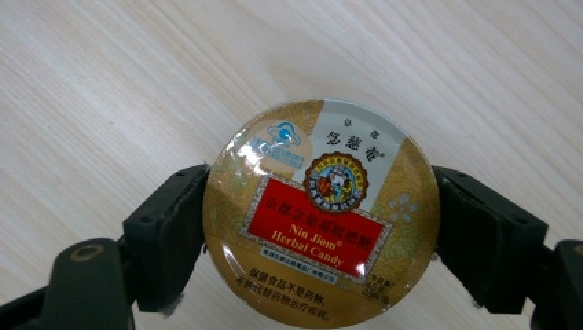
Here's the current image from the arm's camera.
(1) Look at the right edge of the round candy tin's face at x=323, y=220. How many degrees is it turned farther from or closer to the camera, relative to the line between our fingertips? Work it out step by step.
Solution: Normal (right, down, forward): [-0.01, 0.13, -0.99]
Line between the fingertips: [1.00, 0.01, 0.01]
Result: 1 degree closer
